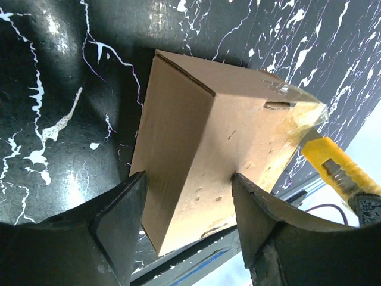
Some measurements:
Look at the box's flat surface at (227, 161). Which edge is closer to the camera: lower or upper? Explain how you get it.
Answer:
Normal (right, down, forward): (0.54, 0.54, -0.65)
Result: upper
